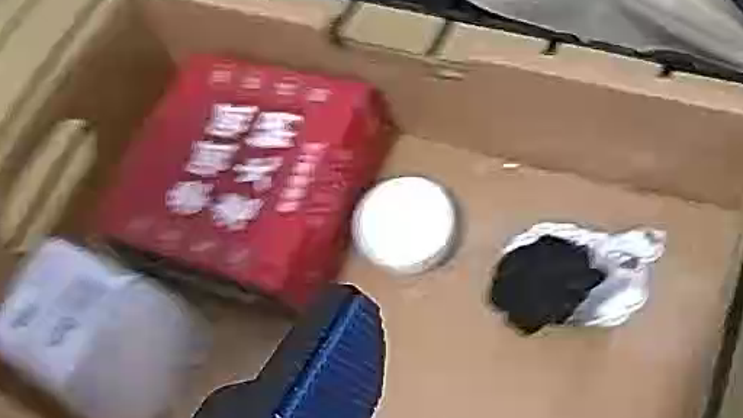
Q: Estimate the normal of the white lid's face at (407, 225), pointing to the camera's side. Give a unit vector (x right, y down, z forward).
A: x=-0.23, y=-0.40, z=-0.89
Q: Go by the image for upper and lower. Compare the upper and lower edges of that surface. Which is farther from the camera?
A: The upper edge.
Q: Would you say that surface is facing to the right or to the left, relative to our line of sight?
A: To the left.
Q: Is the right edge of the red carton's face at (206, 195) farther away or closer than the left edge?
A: Closer.
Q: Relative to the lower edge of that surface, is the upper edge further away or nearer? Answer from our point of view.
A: Further away.
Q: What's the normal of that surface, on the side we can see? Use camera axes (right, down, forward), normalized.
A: x=-0.29, y=-0.50, z=-0.82
